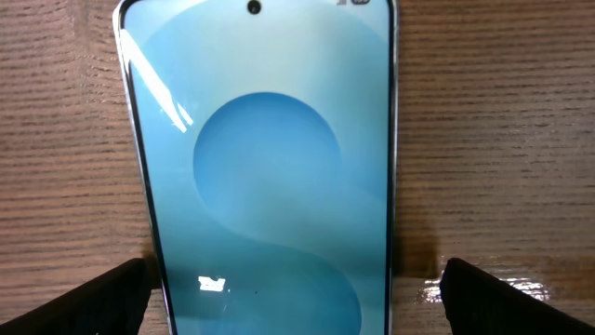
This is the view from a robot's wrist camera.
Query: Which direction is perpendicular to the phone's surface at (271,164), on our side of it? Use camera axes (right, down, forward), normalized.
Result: x=0.02, y=0.21, z=-0.98
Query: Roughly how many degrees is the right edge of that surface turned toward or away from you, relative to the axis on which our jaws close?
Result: 1 degree away
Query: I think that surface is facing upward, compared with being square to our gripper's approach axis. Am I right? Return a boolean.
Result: True
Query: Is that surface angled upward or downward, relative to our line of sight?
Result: Down
